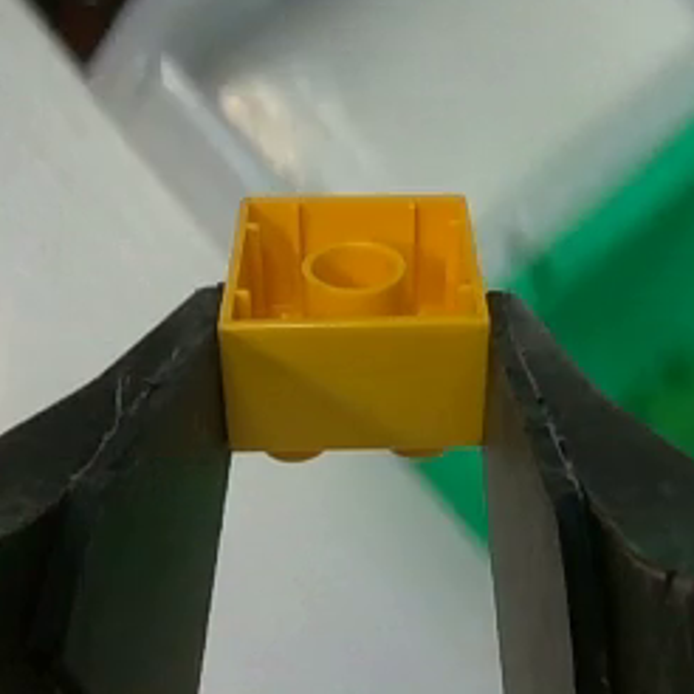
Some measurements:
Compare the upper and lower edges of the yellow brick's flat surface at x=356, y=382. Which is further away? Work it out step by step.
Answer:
Normal (right, down, forward): (0.00, 0.60, -0.80)
Result: The lower edge.
